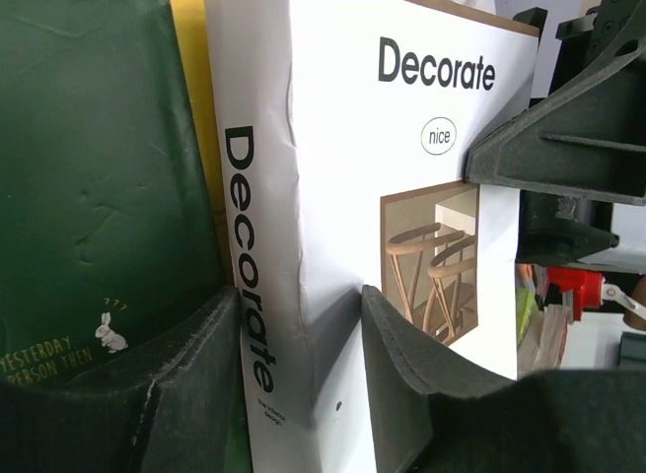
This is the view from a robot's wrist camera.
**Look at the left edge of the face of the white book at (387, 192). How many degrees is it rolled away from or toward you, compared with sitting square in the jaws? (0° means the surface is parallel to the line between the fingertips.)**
toward by 43°

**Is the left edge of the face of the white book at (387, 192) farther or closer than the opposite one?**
closer

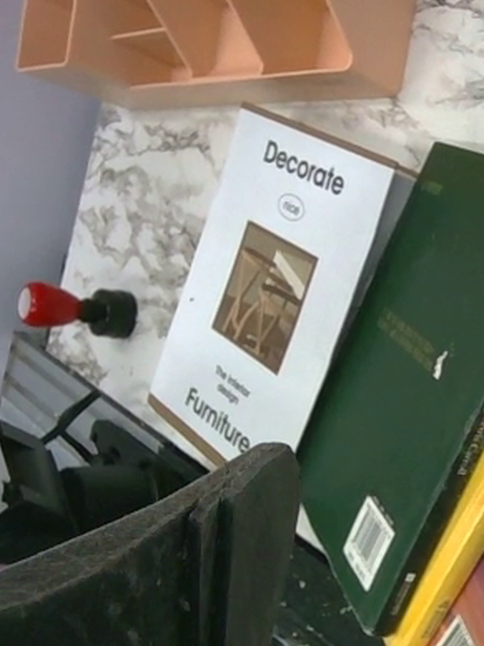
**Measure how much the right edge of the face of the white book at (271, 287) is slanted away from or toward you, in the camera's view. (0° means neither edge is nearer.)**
toward by 52°

